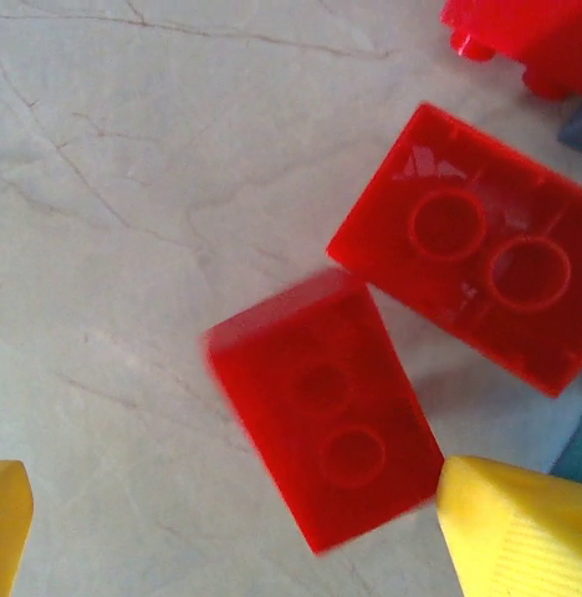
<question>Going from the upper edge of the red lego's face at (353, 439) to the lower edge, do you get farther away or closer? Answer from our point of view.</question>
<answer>Farther away</answer>
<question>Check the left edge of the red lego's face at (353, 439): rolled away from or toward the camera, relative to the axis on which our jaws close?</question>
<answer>Away</answer>
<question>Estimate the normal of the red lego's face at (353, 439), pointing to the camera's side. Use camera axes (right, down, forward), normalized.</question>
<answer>(-0.03, 0.11, -0.99)</answer>
